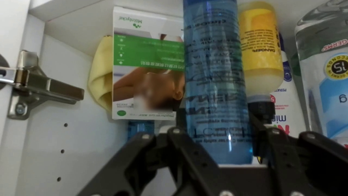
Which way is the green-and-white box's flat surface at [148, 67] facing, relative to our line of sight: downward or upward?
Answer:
downward
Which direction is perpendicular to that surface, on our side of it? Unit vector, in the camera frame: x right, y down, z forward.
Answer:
[0.16, 0.72, -0.68]
